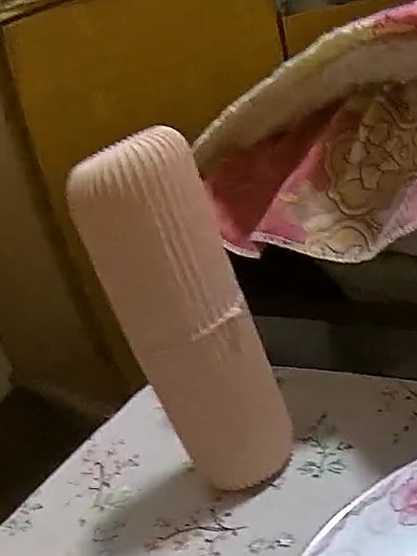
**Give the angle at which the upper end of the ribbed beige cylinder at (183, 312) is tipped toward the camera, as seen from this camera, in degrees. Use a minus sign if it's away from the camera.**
21

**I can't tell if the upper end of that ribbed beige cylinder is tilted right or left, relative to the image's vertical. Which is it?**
Left.

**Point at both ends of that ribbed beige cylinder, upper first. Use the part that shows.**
(121, 141) and (259, 483)

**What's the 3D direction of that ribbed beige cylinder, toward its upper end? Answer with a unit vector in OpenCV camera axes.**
x=-0.36, y=-0.88, z=-0.30

